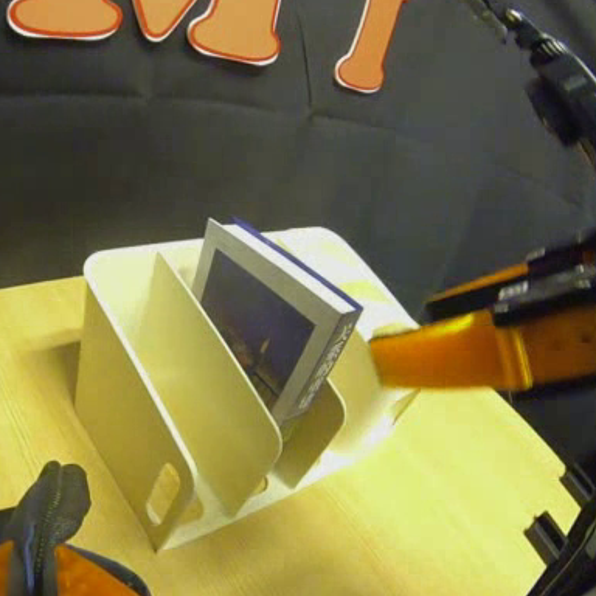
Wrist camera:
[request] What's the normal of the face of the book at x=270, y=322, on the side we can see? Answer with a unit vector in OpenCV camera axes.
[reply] (-0.66, 0.16, -0.73)
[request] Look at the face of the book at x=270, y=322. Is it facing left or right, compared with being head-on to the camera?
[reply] left
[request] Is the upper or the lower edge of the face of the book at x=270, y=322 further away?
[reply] the lower edge
